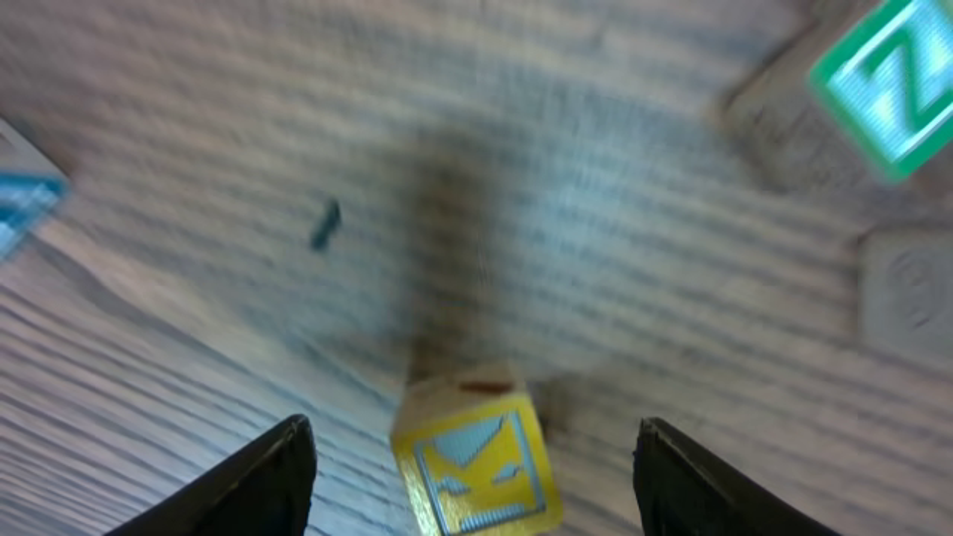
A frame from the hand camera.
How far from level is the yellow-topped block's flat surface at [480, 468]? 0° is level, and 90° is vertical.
2 degrees

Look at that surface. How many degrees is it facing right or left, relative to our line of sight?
right by 4 degrees

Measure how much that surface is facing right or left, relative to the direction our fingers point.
right by 3 degrees

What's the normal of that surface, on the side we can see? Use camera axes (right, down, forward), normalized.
(0.05, 0.05, -1.00)

